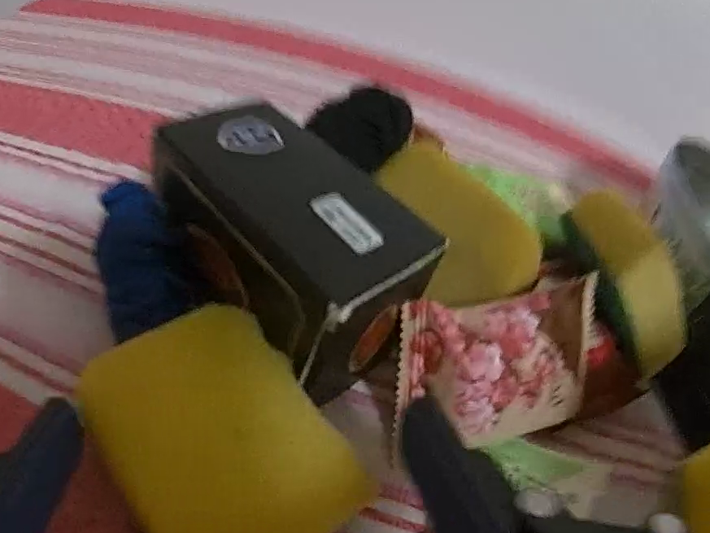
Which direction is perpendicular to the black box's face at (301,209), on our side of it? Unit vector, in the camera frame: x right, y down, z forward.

[0.26, -0.66, -0.71]

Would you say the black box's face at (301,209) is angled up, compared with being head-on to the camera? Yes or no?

yes

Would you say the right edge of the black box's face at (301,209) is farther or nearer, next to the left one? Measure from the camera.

farther

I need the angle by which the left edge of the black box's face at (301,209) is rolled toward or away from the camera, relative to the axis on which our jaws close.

5 deg toward the camera

